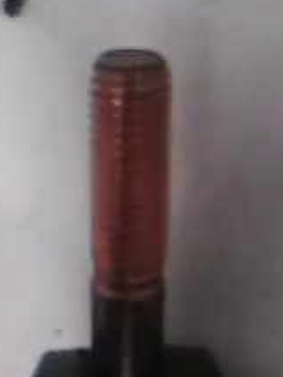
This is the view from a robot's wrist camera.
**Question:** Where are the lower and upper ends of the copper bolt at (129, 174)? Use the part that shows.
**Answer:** (129, 298) and (130, 50)

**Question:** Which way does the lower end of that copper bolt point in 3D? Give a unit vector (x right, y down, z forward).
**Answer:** (-0.01, 0.94, 0.34)

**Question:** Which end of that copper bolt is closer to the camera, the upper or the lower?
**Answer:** The upper end.

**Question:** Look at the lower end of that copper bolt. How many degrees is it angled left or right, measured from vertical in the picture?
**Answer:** 0 degrees.

